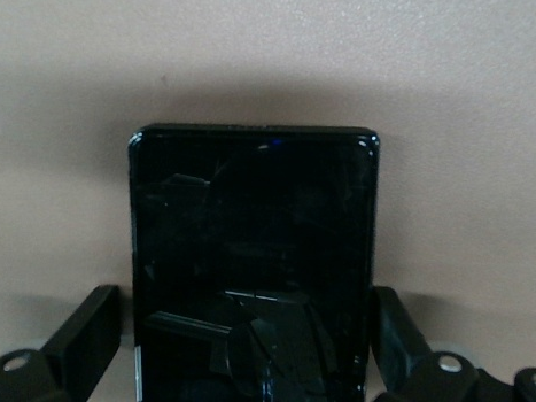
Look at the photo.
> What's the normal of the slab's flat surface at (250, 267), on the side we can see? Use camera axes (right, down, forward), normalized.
[-0.05, 0.27, -0.96]
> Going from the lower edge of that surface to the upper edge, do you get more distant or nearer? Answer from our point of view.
nearer
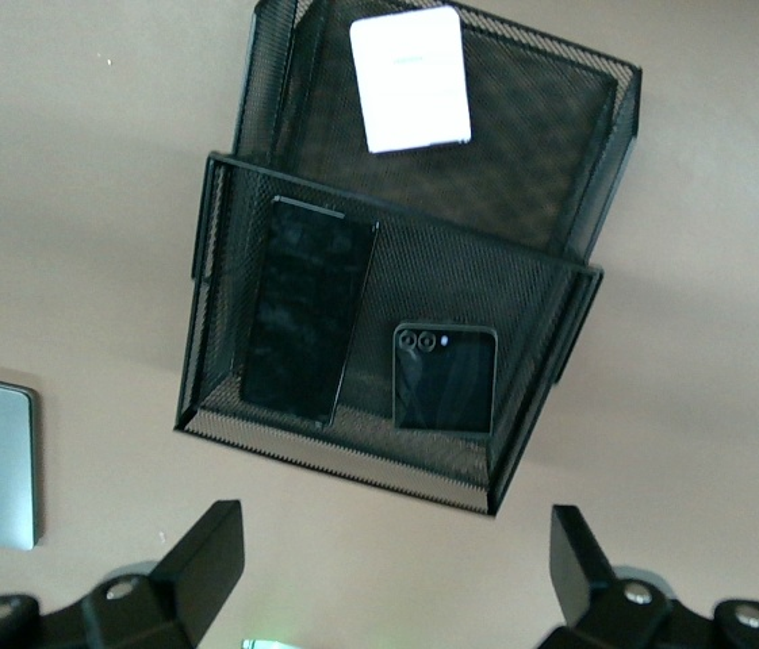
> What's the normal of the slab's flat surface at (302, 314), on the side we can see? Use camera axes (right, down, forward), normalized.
[-0.15, 0.33, -0.93]
